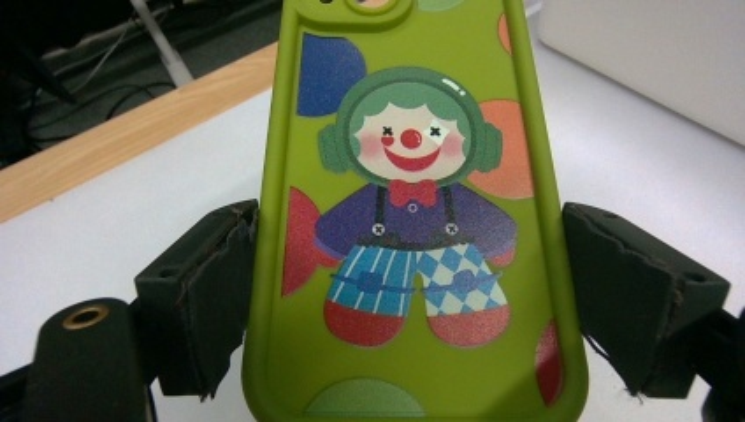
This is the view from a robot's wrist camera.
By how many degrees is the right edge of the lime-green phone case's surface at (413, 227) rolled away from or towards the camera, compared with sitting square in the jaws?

1 degree away.

